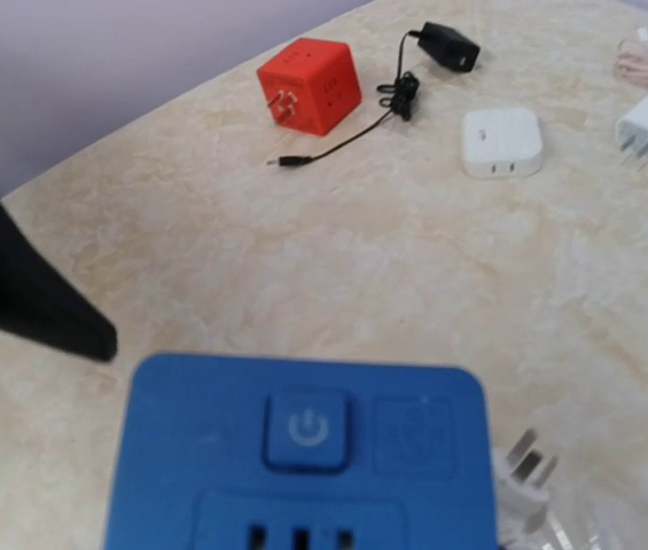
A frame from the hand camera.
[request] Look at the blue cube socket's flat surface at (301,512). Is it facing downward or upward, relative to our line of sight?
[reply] Up
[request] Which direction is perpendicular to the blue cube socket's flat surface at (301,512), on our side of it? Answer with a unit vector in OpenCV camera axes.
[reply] [0.02, -0.58, -0.82]
